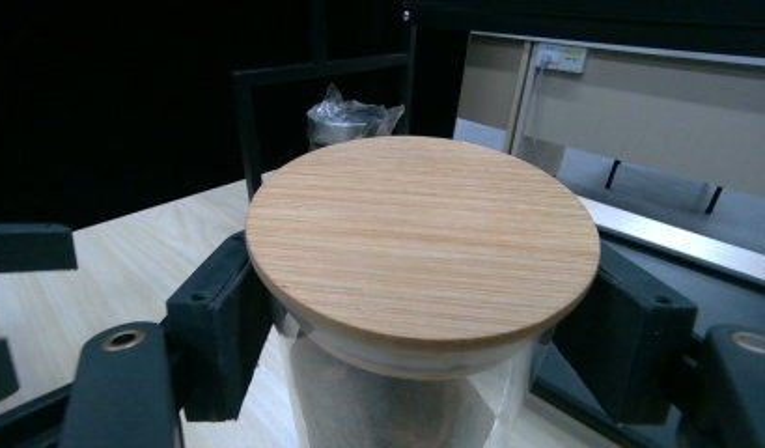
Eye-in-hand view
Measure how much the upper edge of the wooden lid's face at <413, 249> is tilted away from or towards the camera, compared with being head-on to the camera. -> 52° away from the camera.
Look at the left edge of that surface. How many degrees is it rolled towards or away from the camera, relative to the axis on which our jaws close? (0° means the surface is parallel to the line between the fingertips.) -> 0°.
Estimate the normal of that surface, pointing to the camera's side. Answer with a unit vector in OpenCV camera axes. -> [0.02, -0.82, -0.56]
